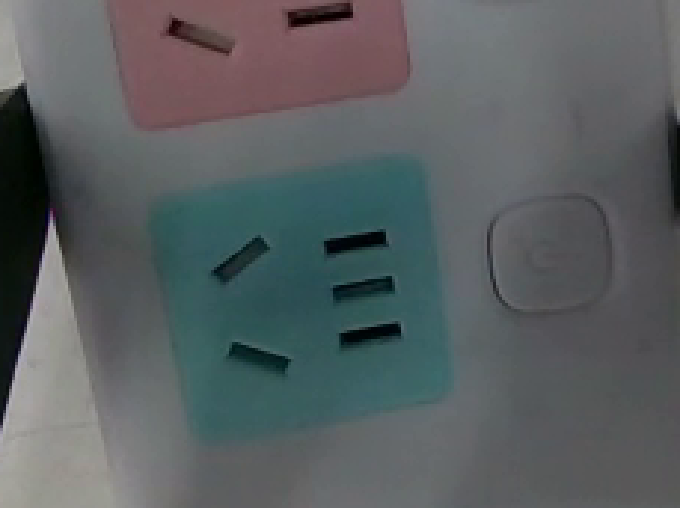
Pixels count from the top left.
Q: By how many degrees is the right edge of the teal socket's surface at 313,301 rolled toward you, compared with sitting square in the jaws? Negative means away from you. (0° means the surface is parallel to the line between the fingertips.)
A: -5
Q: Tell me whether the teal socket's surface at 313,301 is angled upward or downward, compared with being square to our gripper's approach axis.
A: Upward.
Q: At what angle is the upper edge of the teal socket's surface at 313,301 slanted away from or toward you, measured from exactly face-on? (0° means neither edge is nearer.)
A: Toward me by 26°.
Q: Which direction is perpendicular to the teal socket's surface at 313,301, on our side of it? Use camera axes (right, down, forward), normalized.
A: [0.03, 0.41, -0.91]
